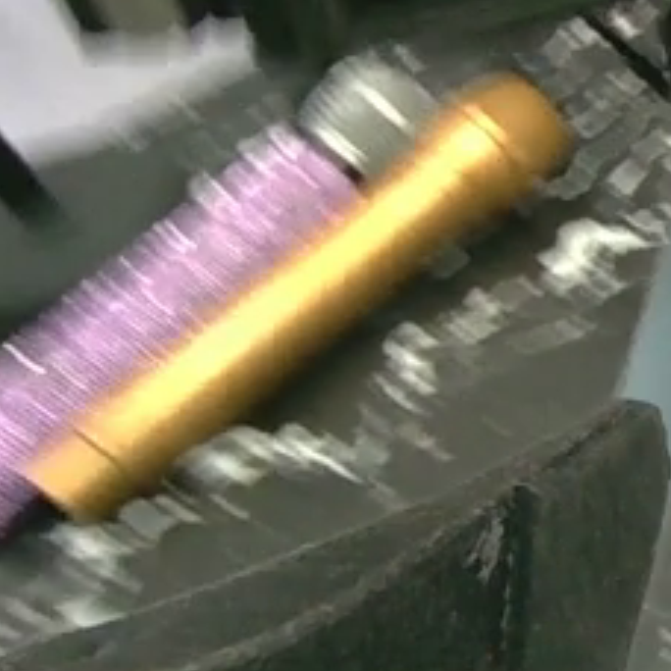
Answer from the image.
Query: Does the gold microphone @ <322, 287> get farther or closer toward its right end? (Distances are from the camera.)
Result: Farther.
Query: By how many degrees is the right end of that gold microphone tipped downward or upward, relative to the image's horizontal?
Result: Upward by 38°.
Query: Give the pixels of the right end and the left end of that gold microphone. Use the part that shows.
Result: <552, 104> and <51, 503>
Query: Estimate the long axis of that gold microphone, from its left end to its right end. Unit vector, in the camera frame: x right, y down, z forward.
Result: x=0.72, y=-0.67, z=0.20
